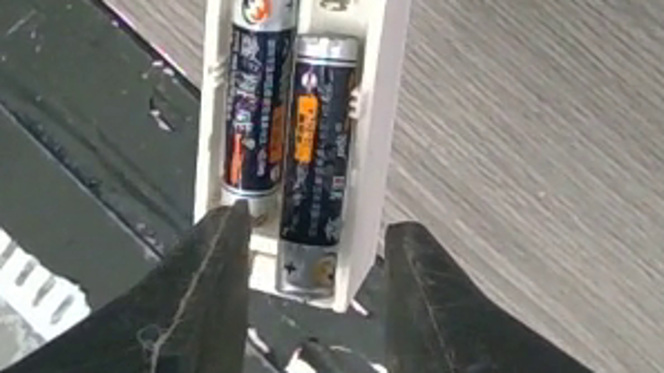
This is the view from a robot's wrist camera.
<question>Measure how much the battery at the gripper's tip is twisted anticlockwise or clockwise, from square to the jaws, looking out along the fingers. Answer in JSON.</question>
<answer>{"direction": "clockwise", "degrees": 6}</answer>
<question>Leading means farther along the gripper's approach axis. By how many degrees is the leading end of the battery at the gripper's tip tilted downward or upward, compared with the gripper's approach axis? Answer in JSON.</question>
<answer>{"direction": "up", "degrees": 61}</answer>
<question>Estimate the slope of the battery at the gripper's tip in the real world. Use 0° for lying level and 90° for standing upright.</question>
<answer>10 deg</answer>
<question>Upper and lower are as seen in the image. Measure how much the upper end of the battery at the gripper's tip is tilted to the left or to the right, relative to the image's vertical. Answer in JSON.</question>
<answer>{"direction": "right", "degrees": 5}</answer>
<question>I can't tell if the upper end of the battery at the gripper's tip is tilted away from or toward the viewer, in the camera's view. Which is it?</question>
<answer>Toward</answer>
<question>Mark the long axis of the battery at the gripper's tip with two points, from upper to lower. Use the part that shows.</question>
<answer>(329, 34) and (303, 298)</answer>
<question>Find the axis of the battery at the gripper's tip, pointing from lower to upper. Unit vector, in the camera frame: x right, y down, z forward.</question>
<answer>[0.09, -0.90, -0.42]</answer>
